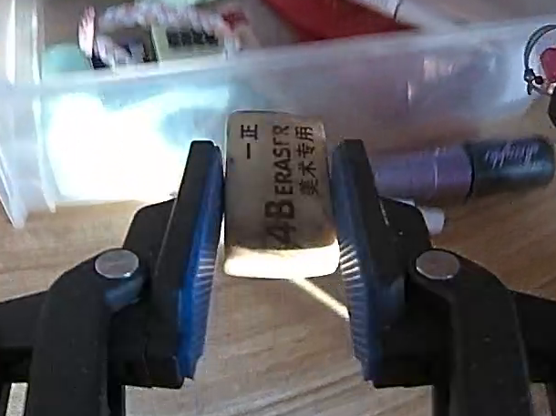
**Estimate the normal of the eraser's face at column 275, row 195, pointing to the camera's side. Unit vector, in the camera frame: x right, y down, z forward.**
x=-0.01, y=-0.47, z=-0.88

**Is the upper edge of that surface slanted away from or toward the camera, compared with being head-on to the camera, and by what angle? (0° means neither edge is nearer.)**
29° away.

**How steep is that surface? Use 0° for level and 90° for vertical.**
10°.

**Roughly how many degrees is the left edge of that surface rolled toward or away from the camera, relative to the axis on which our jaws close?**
1° away.

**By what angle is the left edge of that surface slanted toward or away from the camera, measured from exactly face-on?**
1° away.

